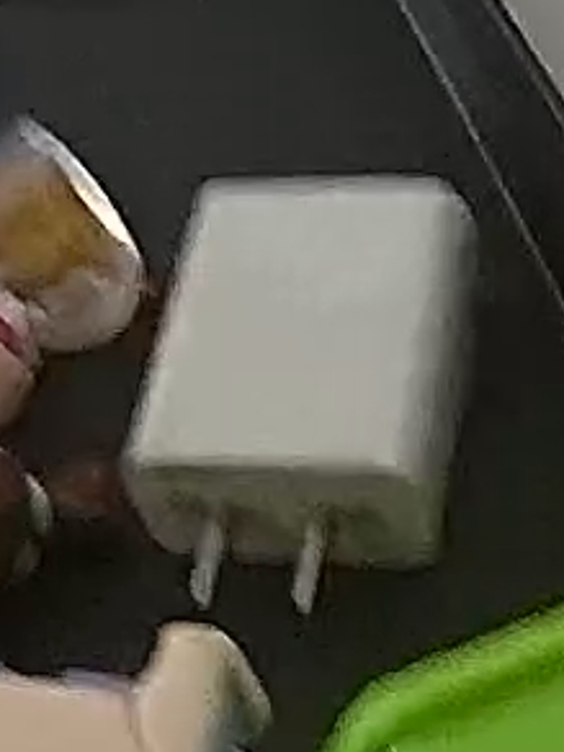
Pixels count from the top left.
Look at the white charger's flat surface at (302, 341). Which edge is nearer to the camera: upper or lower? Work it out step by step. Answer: Normal (right, down, forward): [-0.23, -0.65, -0.73]
Result: Lower.
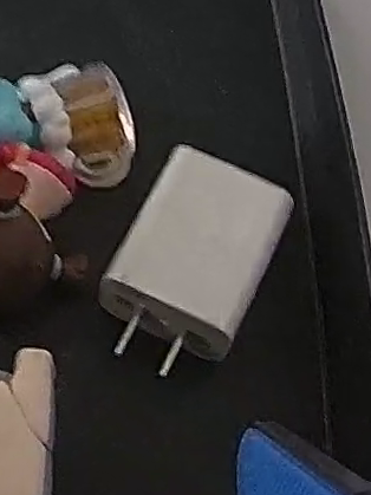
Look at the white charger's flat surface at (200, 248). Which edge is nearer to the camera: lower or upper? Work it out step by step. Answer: Normal (right, down, forward): [0.12, -0.51, -0.85]
Result: Lower.
